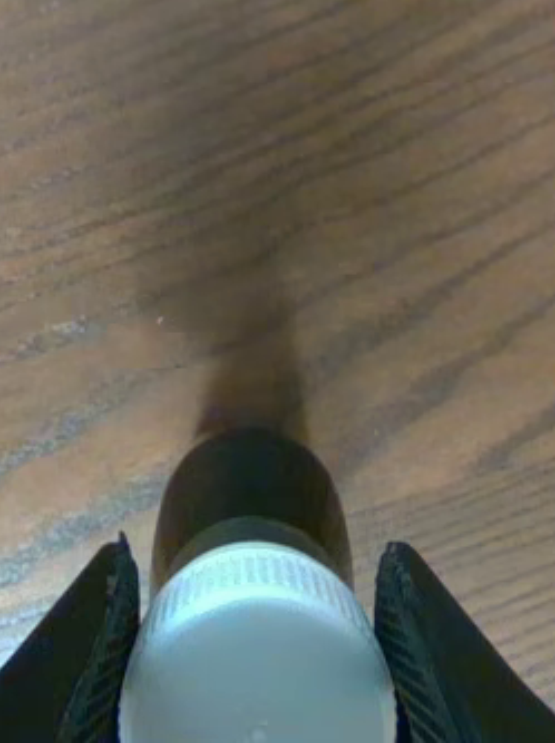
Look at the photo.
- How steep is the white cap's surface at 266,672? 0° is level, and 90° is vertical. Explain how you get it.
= Normal (right, down, forward): [0.13, -0.05, -0.99]
Up: [0.06, -0.01, -1.00]
Result: 5 deg
